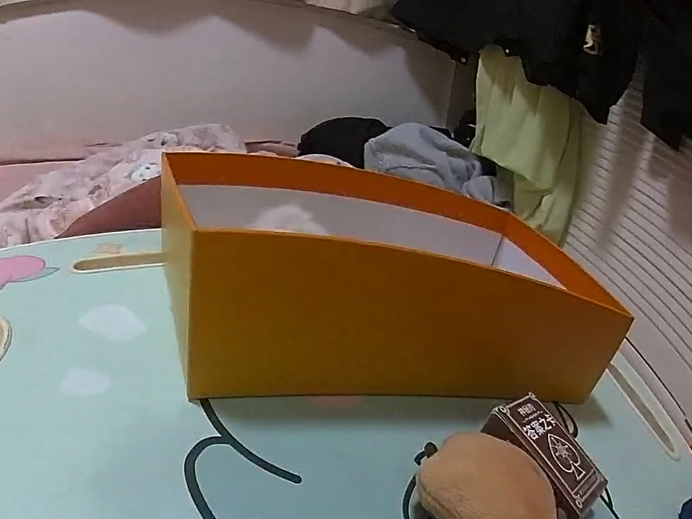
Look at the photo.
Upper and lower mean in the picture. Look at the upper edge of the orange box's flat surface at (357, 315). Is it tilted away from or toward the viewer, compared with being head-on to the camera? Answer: Toward.
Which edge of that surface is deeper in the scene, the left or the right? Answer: Right.
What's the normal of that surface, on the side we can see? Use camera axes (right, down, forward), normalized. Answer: [0.36, 0.46, -0.82]
